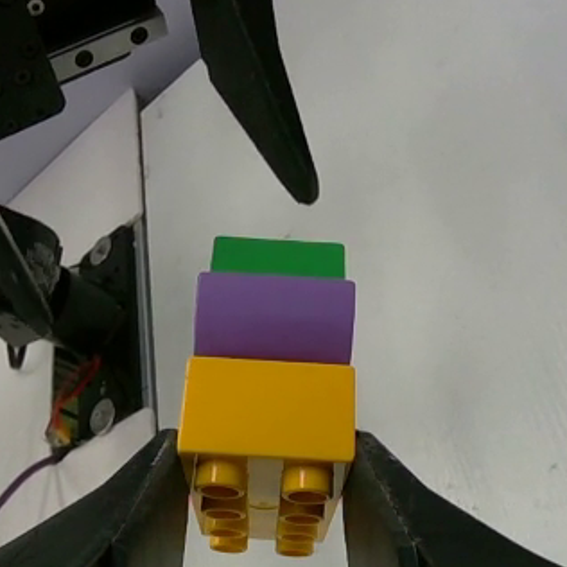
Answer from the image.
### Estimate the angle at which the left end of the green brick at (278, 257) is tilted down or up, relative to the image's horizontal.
up by 4°

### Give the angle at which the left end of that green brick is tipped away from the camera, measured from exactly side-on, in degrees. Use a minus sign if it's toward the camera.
1

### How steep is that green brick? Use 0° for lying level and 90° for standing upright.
41°

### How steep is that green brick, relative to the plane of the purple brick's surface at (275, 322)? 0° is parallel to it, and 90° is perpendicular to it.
1°

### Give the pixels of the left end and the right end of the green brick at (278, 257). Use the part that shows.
(211, 252) and (346, 262)

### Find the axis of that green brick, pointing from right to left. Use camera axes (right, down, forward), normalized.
[-1.00, -0.07, 0.00]

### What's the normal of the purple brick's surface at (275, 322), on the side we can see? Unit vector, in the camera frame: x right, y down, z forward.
[0.03, -0.09, -1.00]

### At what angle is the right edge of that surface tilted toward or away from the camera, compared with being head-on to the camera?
away by 1°

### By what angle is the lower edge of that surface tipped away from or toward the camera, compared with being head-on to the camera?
toward by 2°

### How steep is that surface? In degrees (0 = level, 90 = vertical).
47°

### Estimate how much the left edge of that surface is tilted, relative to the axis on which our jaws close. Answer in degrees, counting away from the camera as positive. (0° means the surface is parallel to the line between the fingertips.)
-1

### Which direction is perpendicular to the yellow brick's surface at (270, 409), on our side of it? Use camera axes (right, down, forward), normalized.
[0.03, -0.50, -0.87]

